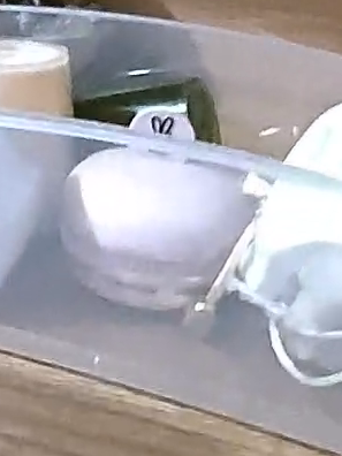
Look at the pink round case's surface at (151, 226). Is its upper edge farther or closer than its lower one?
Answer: Closer
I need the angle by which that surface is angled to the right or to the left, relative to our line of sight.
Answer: Left by 16 deg
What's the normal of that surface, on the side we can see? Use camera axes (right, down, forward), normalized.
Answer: x=-0.22, y=0.49, z=-0.84
